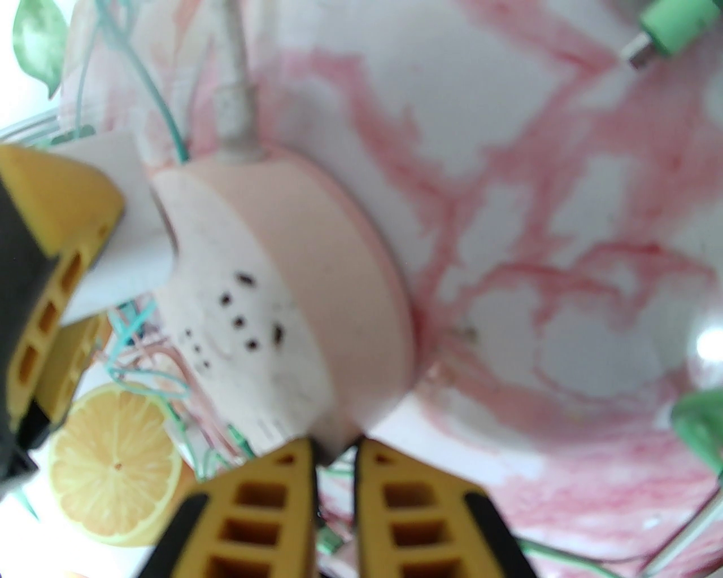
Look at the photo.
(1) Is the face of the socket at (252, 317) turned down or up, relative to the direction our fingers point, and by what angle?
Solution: 0°
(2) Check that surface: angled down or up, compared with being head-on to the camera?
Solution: down
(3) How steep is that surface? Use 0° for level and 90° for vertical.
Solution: 5°
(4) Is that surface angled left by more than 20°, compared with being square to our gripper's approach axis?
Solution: yes
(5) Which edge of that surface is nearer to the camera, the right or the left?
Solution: right
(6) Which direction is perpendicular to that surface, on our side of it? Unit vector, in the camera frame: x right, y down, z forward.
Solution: (-0.57, 0.40, -0.72)
